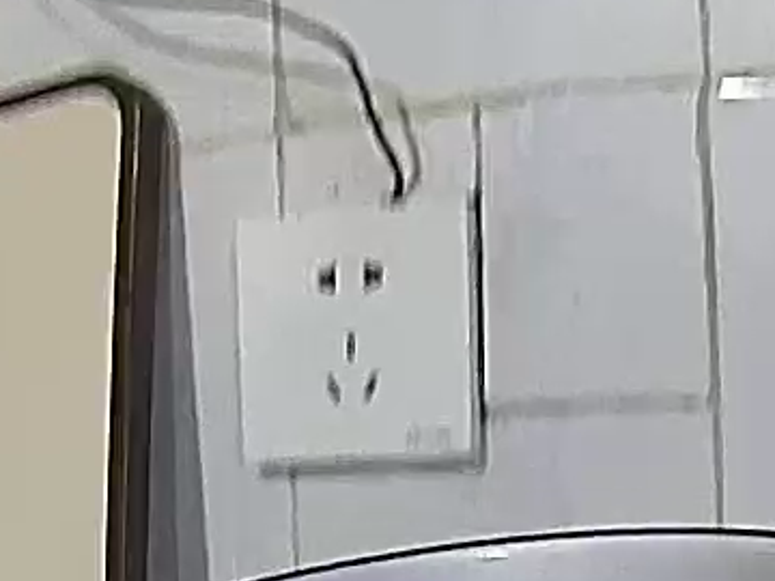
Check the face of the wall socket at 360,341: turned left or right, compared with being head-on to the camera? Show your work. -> Normal (right, down, forward): (-0.44, -0.10, -0.89)
Result: left
